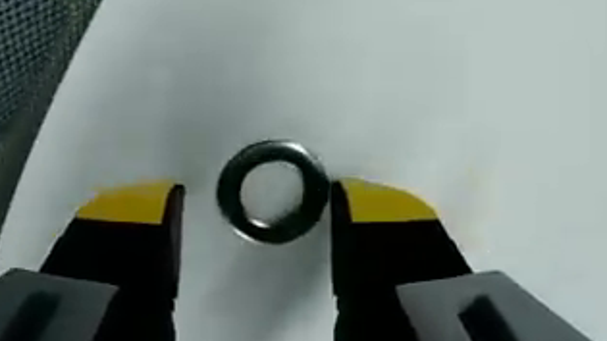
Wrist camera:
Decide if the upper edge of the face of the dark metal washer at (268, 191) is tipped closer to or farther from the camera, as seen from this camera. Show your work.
Normal (right, down, forward): [0.14, 0.18, -0.97]
Result: Closer

